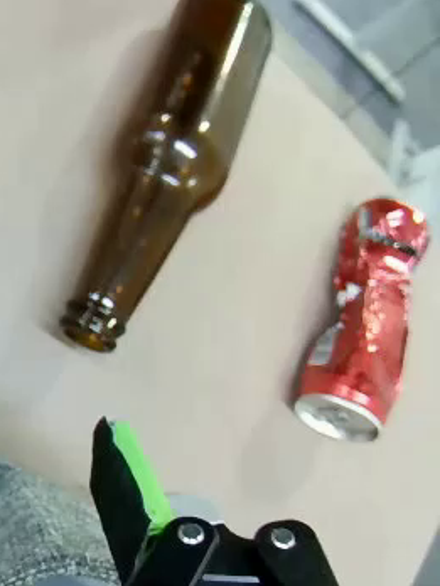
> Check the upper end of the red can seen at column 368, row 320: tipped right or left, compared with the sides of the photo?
Right
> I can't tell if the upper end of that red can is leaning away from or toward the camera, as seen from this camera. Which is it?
Away
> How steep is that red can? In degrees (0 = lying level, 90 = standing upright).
3°
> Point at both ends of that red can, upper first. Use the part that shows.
column 385, row 198 and column 339, row 439
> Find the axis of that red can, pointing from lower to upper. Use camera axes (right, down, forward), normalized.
x=0.28, y=-0.87, z=0.41
